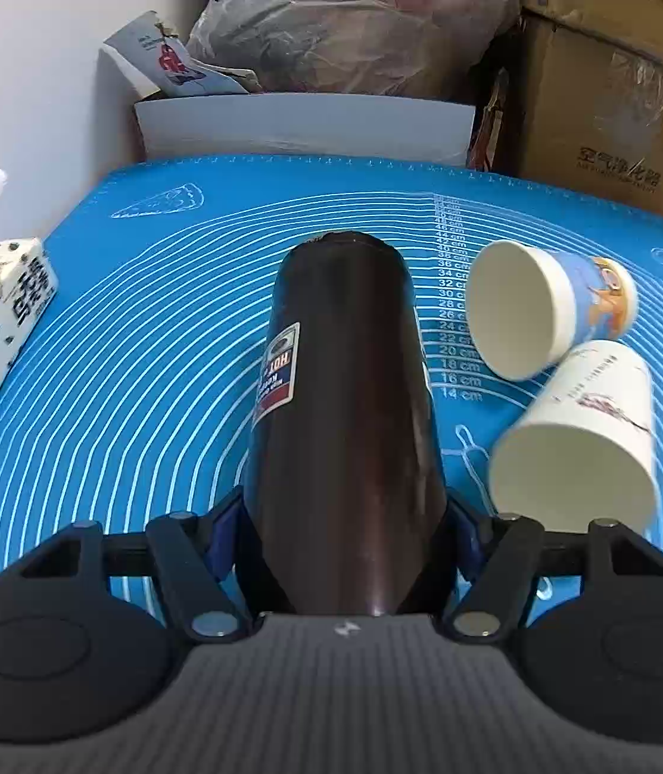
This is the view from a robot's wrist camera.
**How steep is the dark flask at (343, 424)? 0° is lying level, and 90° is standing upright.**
2 degrees

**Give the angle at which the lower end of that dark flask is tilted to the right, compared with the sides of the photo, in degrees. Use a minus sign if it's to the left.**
0

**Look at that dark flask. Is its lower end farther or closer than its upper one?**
closer

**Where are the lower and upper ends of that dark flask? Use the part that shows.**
(345, 616) and (342, 231)

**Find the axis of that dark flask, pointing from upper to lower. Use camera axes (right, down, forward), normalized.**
x=-0.01, y=0.77, z=-0.64

